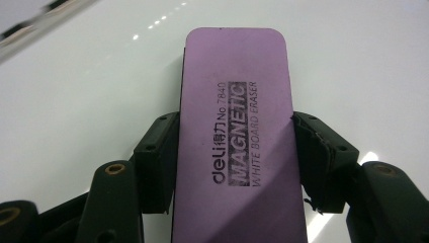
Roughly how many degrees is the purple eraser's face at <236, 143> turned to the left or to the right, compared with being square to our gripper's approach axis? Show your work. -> Normal (right, down, forward): [0.01, -0.33, -0.94]
Fingers: [0.00, -0.30, 0.95]
Result: 1 deg to the right
